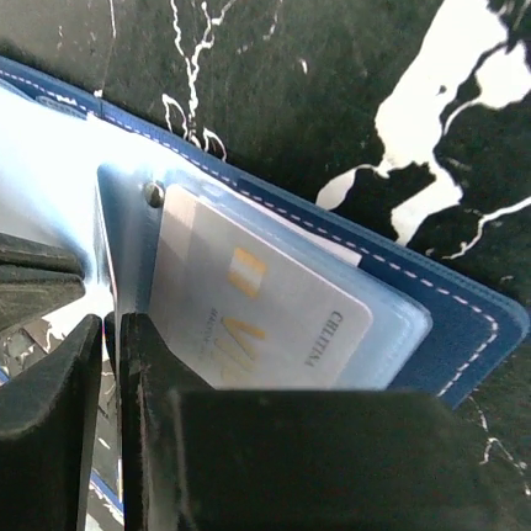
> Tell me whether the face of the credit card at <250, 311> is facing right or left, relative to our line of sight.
Left
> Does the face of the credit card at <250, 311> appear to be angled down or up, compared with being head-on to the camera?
Down
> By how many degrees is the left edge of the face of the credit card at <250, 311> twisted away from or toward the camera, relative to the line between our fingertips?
Away by 47 deg
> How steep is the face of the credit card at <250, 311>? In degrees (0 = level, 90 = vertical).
5 deg
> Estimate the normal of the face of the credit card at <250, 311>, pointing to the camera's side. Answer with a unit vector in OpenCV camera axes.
(-0.55, 0.41, -0.73)
